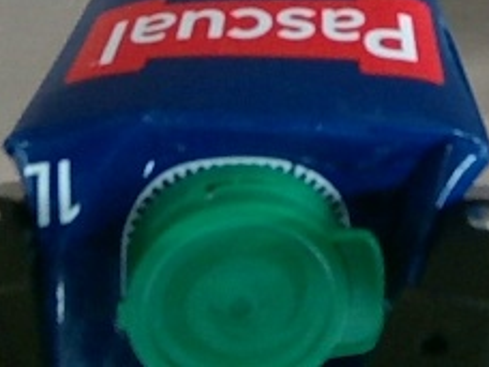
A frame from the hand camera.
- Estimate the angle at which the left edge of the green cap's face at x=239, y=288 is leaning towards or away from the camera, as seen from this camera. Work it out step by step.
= Normal (right, down, forward): [-0.10, 0.40, -0.91]
Result: Away by 7 degrees
